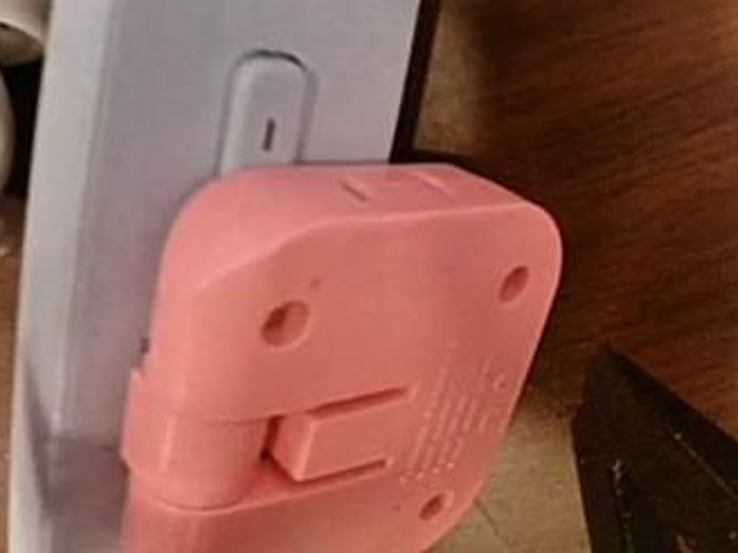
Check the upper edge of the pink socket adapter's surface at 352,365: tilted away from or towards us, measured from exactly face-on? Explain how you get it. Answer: Normal (right, down, forward): x=0.55, y=0.42, z=-0.73
Result: towards
